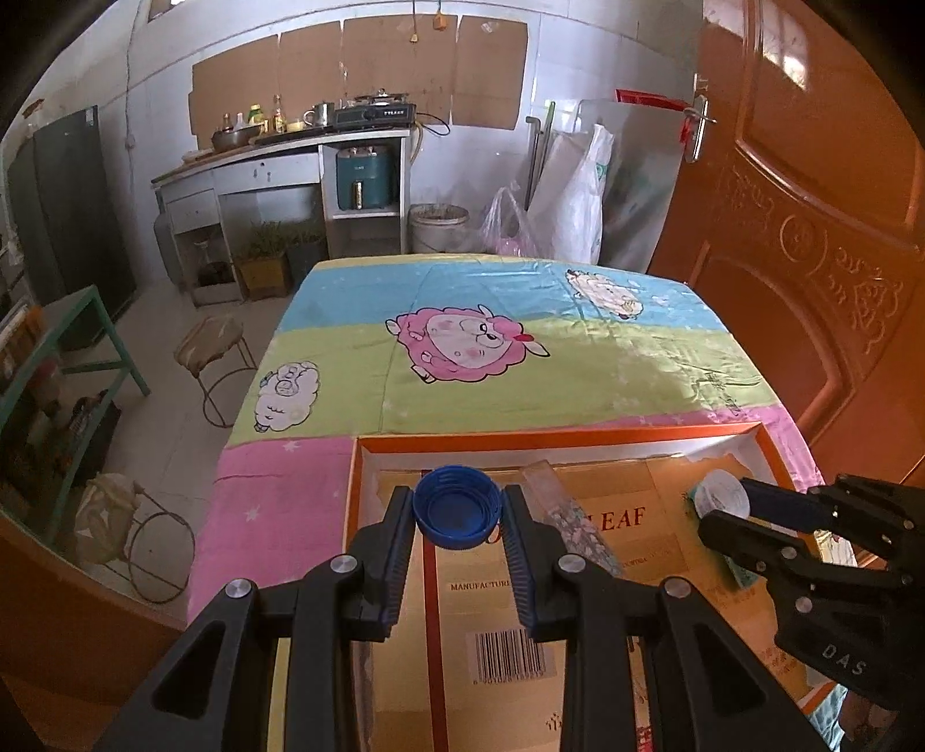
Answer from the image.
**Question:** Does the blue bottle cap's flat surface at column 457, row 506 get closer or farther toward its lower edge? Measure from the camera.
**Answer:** closer

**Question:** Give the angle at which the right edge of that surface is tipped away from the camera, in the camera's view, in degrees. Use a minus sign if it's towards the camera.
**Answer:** 6

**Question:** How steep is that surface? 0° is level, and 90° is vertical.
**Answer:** 16 degrees

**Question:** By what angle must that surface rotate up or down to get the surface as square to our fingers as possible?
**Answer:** turn it down by 43 degrees

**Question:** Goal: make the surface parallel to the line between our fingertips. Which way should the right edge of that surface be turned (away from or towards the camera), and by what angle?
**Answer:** turn it towards the camera by 6 degrees

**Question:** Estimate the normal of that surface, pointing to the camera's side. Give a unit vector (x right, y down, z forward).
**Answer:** [0.12, -0.53, -0.84]

